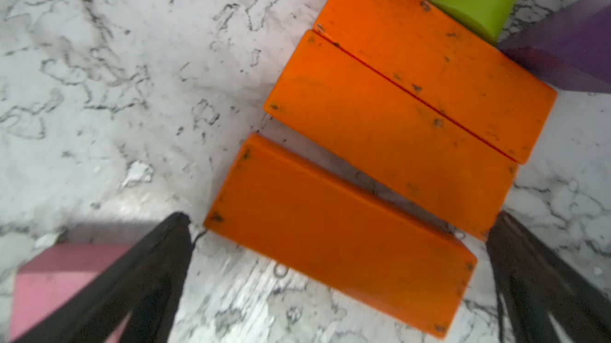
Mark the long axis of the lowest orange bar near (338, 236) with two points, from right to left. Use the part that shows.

(468, 307) and (226, 175)

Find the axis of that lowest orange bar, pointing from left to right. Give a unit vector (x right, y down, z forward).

x=0.88, y=0.46, z=0.15

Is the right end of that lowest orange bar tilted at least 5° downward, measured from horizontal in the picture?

yep

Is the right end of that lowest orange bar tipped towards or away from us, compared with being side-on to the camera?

away

